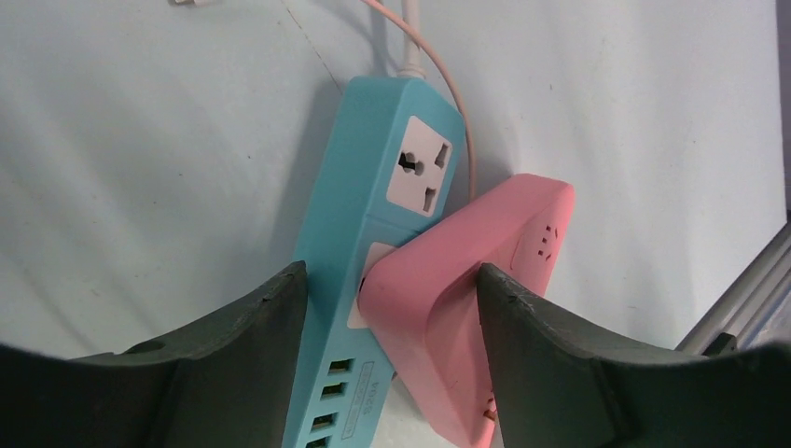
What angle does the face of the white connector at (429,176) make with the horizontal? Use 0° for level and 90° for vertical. 19 degrees
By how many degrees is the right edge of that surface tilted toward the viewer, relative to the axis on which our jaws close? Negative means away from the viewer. -46
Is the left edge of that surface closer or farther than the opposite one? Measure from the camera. Closer
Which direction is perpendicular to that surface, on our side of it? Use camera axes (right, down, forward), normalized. (0.72, 0.23, -0.66)
